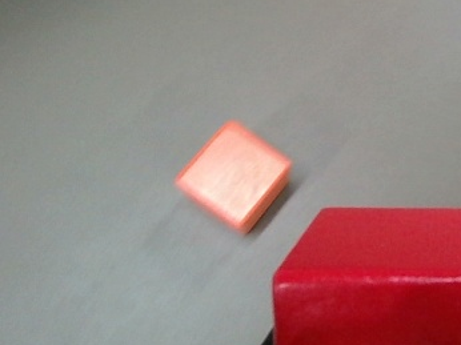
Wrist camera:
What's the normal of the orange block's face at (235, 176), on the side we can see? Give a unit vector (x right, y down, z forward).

(-0.05, -0.20, -0.98)

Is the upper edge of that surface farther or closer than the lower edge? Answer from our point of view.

farther

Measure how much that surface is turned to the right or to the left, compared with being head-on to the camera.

to the left by 3 deg

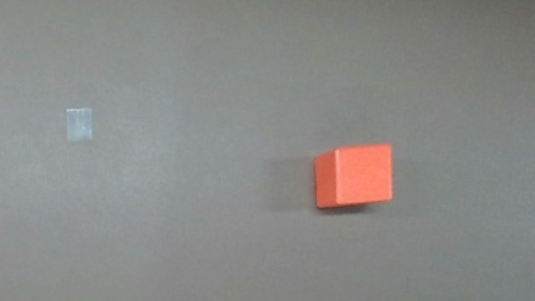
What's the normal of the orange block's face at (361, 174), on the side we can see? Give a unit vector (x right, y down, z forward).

(0.26, -0.12, -0.96)

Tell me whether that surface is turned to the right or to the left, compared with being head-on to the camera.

to the right

